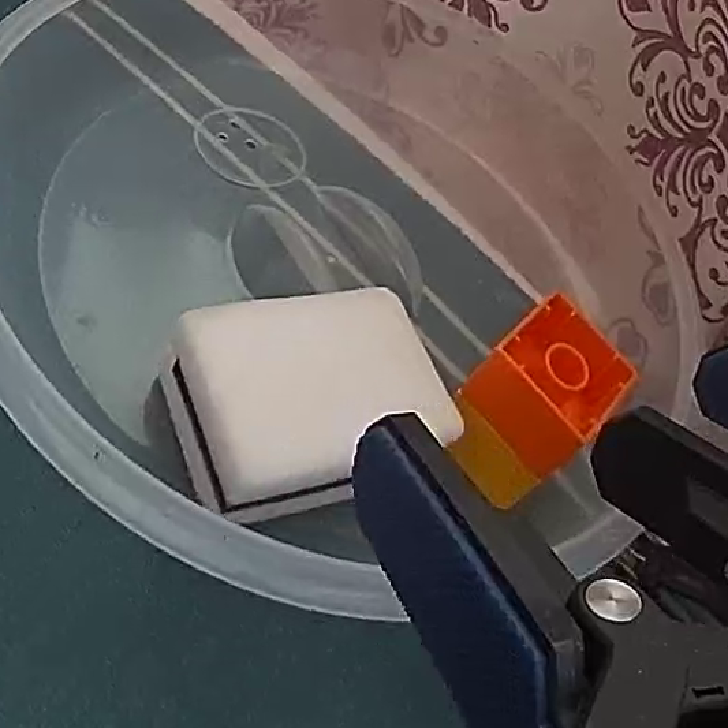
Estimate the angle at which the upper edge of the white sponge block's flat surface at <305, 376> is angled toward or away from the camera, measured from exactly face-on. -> Away from the camera by 29 degrees
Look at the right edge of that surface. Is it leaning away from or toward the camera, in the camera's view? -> Away from the camera
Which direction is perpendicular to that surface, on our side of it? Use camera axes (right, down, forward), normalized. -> x=0.40, y=-0.46, z=-0.79
